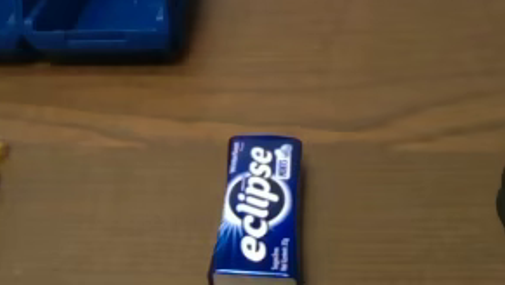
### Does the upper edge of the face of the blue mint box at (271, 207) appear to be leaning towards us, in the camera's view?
nope

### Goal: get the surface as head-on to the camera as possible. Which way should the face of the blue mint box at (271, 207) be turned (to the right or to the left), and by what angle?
turn it right by 2°

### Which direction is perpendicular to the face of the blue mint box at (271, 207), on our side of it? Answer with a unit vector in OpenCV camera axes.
[-0.05, -0.68, -0.73]

